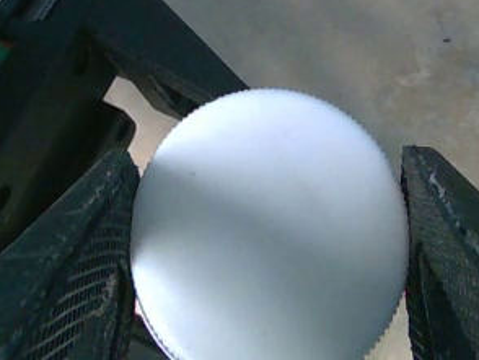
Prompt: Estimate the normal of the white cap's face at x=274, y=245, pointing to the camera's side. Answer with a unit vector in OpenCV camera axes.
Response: [-0.02, 0.01, -1.00]

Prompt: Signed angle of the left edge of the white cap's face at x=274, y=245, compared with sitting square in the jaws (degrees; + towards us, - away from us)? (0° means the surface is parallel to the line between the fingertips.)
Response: 2

